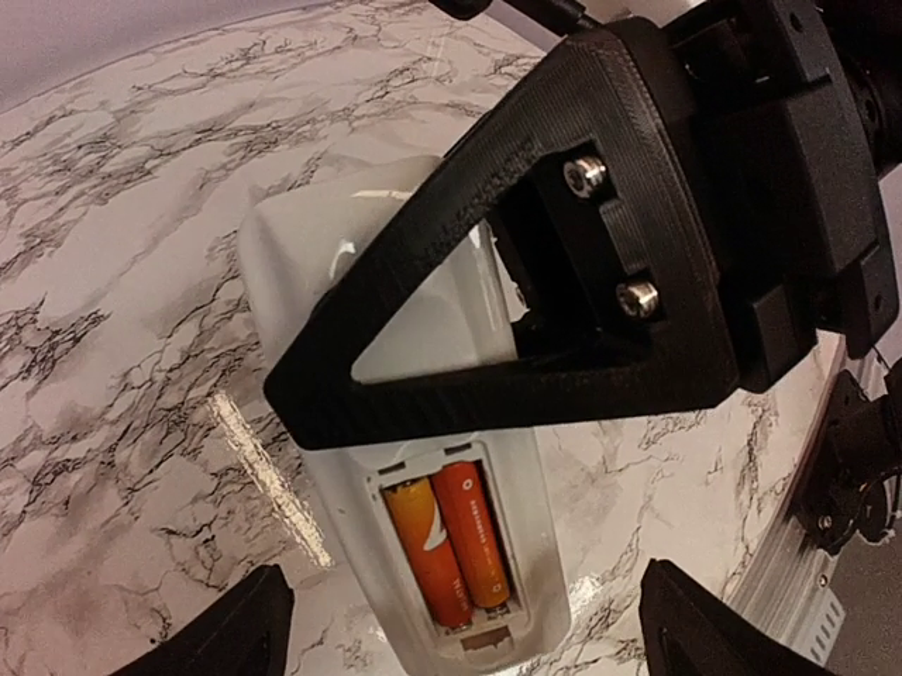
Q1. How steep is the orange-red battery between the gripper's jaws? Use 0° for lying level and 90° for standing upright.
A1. 36°

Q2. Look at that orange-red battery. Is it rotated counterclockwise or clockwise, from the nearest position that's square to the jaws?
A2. CCW

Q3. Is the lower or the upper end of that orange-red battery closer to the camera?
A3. upper

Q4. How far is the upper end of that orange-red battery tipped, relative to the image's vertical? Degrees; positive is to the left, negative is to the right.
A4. 16

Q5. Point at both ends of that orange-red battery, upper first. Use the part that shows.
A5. 452,464 and 494,607

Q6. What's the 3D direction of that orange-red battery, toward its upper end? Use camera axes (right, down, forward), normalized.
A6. [-0.24, -0.95, -0.23]

